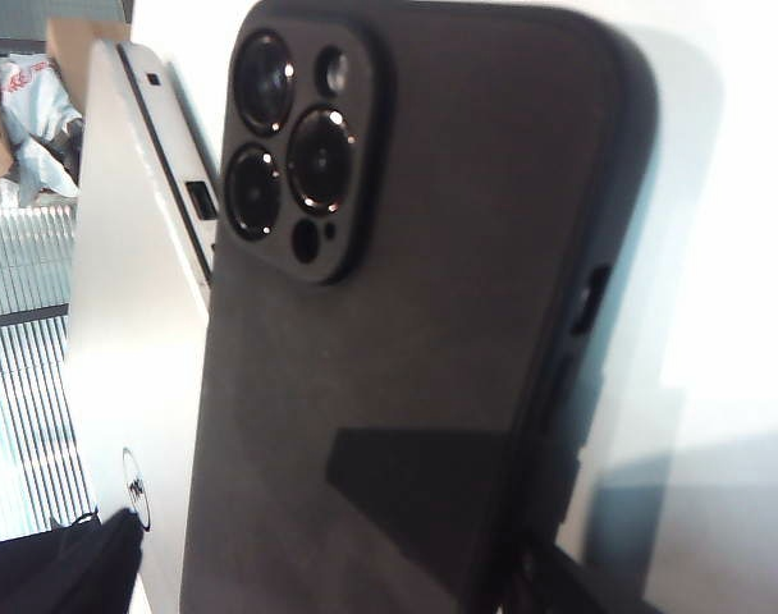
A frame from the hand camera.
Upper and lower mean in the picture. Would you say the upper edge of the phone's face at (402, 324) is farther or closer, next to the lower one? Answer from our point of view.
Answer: Closer.
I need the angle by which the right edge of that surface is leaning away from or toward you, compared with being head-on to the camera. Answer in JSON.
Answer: {"direction": "toward", "degrees": 42}
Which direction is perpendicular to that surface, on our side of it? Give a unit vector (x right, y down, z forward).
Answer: (-0.68, 0.16, -0.72)
